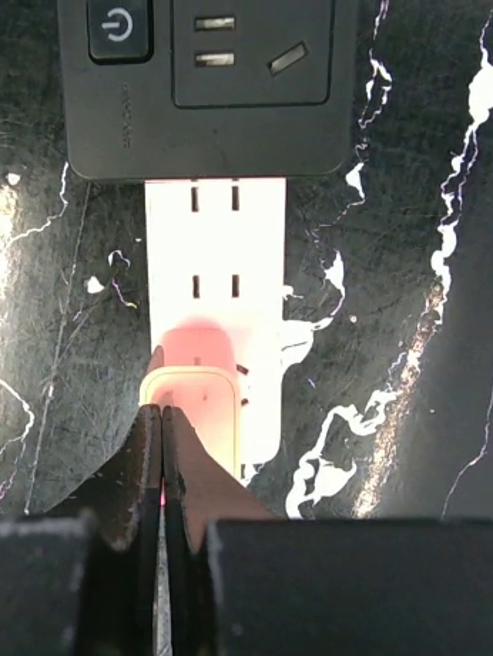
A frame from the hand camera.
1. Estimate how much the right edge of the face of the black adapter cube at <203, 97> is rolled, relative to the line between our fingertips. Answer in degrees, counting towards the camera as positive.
4
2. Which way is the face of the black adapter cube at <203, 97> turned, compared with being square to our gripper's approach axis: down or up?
Up.
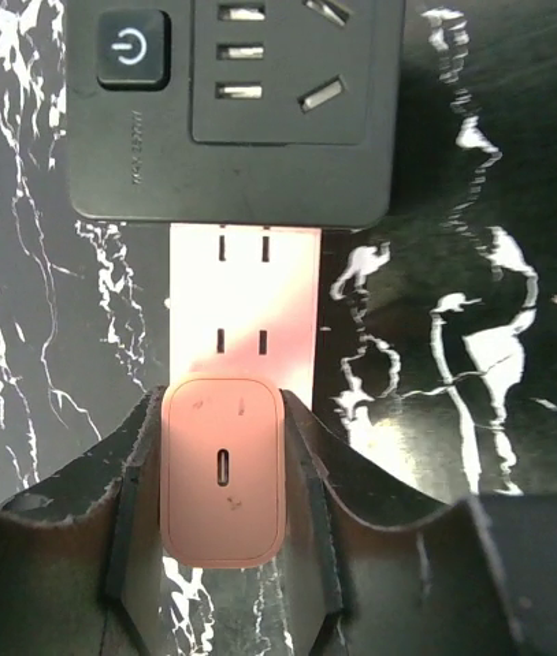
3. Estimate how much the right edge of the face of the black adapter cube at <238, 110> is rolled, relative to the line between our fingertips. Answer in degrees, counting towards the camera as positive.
6
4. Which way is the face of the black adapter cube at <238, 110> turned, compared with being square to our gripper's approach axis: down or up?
Up.
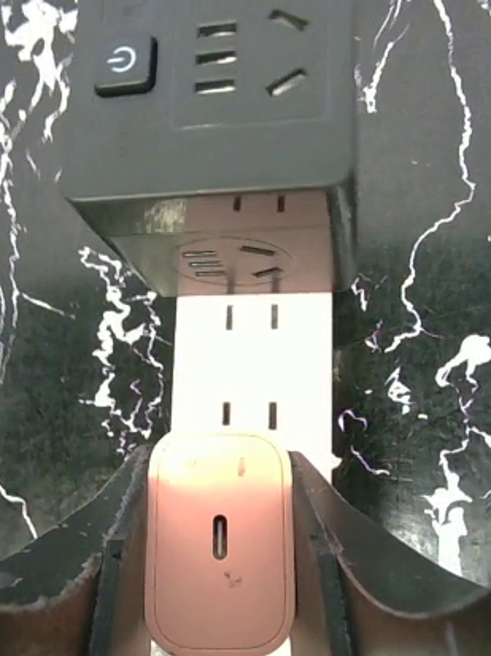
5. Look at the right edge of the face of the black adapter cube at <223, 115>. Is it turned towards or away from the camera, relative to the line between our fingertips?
Towards.
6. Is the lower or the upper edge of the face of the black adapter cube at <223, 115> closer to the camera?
Lower.
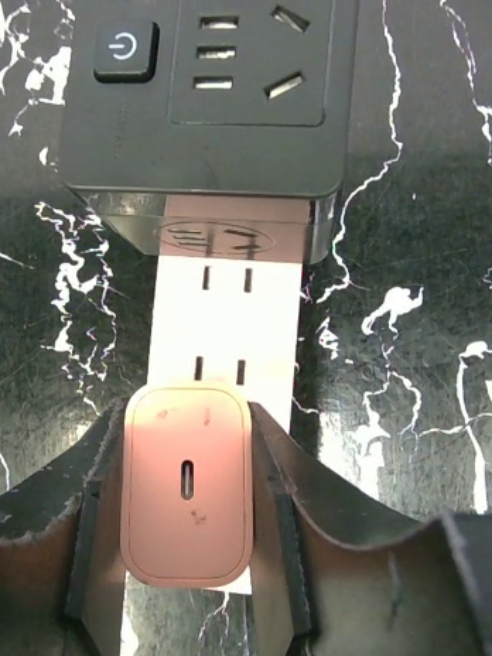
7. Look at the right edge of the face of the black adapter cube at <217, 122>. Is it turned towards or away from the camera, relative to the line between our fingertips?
Towards.
